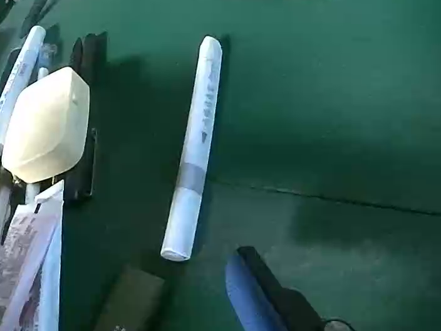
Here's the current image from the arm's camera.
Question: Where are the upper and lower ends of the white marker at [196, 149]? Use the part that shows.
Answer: [211, 36] and [175, 261]

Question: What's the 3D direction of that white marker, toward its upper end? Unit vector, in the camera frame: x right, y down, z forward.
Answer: x=0.11, y=-0.86, z=0.50

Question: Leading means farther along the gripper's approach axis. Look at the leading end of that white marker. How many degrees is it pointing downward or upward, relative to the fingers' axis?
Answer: 45° up

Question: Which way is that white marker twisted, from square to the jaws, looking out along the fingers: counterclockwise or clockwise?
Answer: CW

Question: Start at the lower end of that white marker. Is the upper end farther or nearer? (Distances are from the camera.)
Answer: farther

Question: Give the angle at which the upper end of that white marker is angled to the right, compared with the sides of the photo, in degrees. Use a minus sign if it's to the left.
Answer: 9

